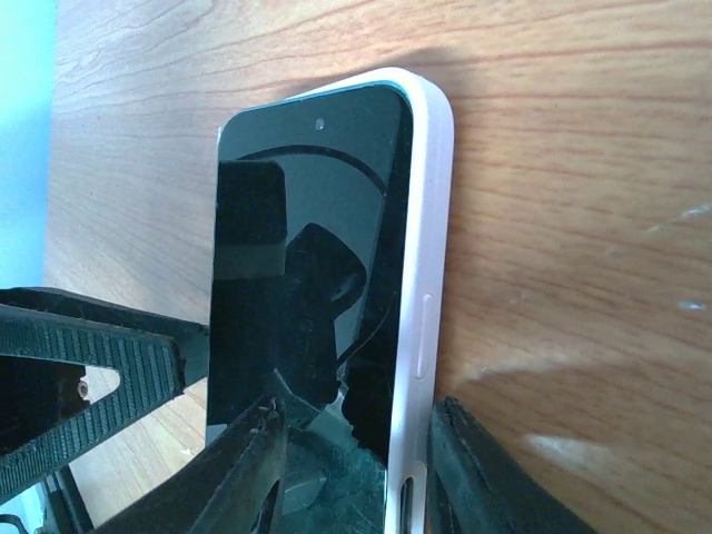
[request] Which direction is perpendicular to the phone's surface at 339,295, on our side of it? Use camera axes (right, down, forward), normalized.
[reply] x=-0.64, y=-0.03, z=-0.77
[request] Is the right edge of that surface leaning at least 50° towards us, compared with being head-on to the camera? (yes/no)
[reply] No.
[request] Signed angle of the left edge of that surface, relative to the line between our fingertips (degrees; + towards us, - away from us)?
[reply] -38
